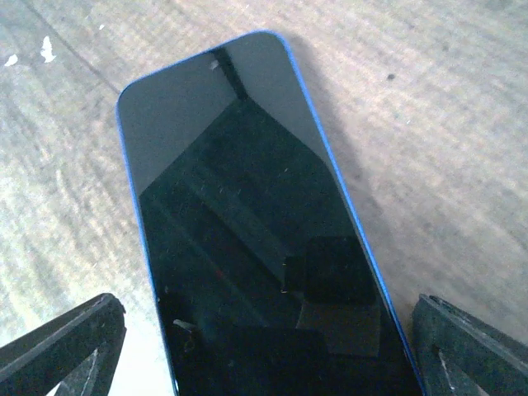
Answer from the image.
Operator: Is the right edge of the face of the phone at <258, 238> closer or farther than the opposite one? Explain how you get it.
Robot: Normal (right, down, forward): x=-0.17, y=-0.26, z=-0.95
Result: closer
